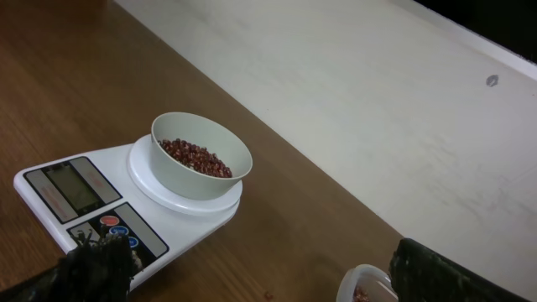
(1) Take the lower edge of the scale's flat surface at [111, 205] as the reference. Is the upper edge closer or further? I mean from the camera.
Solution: Further
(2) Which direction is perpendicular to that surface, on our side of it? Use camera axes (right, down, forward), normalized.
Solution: [0.44, -0.73, -0.52]
